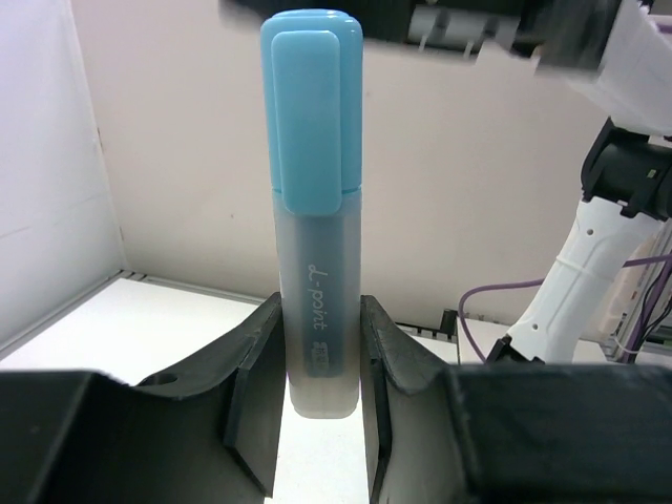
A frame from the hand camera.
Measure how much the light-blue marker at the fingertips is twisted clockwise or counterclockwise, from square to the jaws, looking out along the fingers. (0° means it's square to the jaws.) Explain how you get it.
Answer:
Ends: upper [306, 10]; lower [323, 418]
Axis, lower to upper (right, down, forward): (-0.02, -0.90, -0.44)
Fingers: (0.00, -0.77, 0.64)
Result: 0 degrees.
